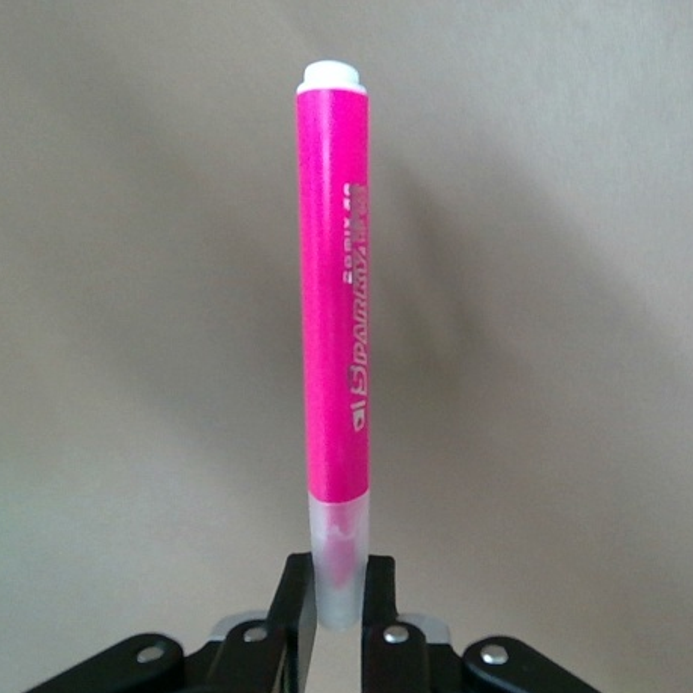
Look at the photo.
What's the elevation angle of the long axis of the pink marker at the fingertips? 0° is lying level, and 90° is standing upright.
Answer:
7°
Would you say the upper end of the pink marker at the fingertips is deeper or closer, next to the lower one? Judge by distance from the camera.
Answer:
Closer
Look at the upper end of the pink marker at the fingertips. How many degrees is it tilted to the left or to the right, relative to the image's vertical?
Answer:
Left by 1°
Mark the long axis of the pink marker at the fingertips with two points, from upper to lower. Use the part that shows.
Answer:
<330, 61> and <341, 628>
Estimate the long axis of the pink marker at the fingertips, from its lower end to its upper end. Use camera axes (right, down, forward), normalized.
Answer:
[-0.01, -0.97, -0.23]
